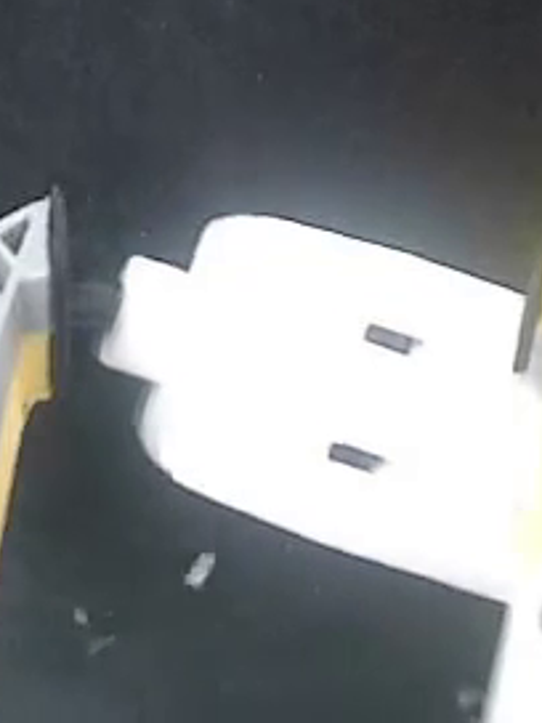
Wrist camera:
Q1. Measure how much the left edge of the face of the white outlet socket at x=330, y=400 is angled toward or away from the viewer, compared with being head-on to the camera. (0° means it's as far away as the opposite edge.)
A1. 7 deg toward

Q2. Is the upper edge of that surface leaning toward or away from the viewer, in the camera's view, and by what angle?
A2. 3 deg toward

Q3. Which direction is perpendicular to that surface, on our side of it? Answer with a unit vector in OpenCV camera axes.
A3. [0.07, 0.02, -1.00]

